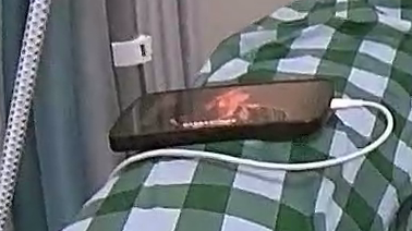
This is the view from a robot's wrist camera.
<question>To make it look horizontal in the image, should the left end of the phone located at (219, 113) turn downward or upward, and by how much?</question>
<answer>Turn it 5 deg up</answer>
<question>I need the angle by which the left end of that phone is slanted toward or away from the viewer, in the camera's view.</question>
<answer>15 deg away</answer>
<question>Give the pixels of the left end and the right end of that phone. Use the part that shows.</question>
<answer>(109, 126) and (332, 105)</answer>
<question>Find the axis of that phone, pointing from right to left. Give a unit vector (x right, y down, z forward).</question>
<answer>[-0.96, 0.03, 0.27]</answer>
